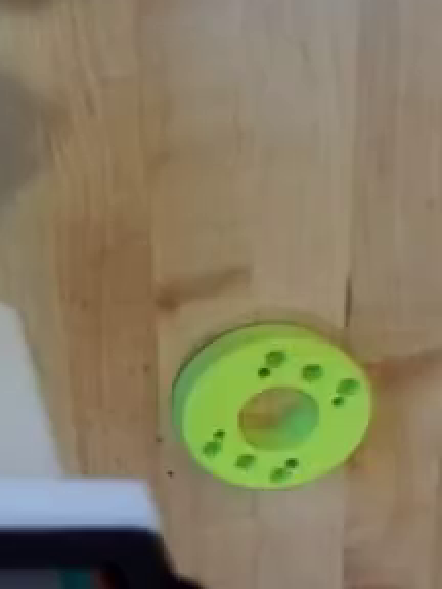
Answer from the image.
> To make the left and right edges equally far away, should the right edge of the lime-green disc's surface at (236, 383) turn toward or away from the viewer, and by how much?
turn it 25° toward the viewer
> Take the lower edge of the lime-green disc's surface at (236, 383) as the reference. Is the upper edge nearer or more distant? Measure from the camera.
nearer
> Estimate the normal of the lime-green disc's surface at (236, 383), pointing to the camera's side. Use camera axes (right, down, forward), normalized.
(0.38, 0.40, -0.84)
